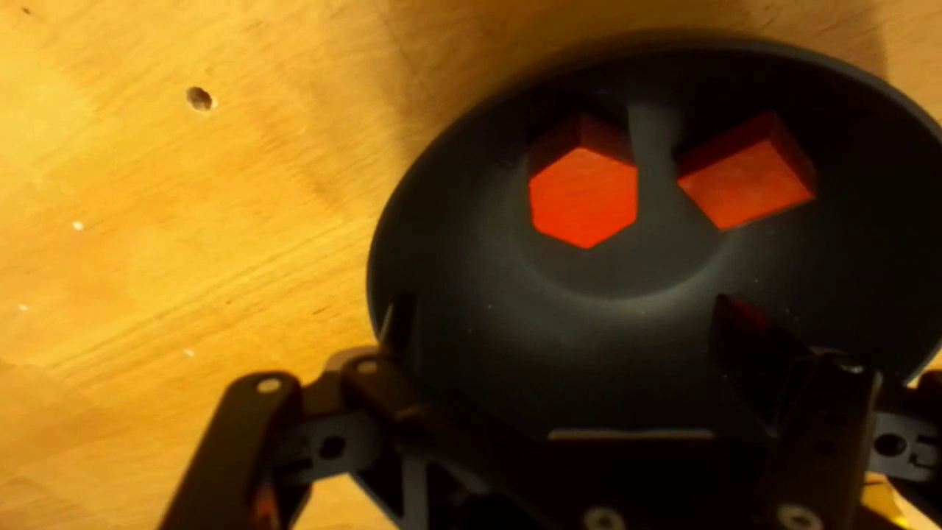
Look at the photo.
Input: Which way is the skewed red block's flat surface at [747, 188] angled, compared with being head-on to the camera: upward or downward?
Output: downward
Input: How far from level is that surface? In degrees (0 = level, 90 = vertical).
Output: 16°
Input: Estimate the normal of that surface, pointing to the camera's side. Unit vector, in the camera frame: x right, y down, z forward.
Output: (-0.32, 0.71, -0.62)
